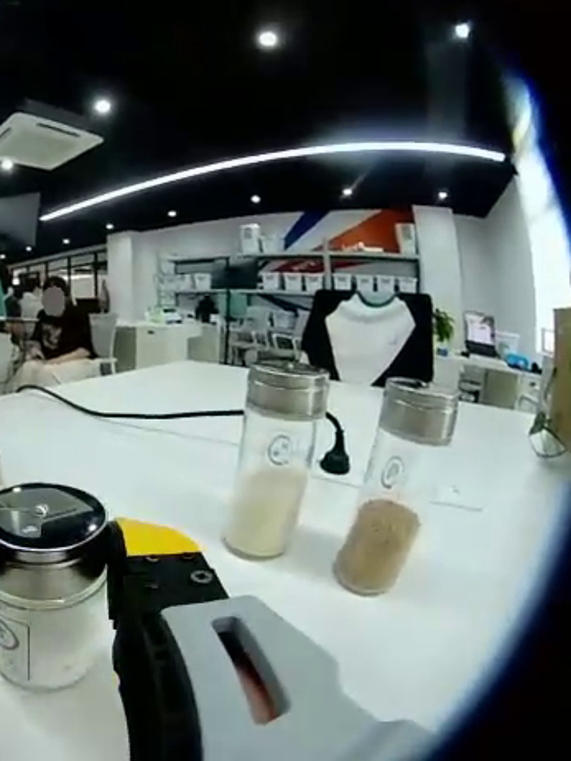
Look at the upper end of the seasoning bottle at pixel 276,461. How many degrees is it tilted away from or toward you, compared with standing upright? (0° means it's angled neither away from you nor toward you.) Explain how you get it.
Ends: upper 289,361; lower 250,557
Axis, lower to upper (right, down, forward): [0.09, -0.98, -0.16]
Up: [0.10, -0.98, -0.17]
Result: away by 1 degree
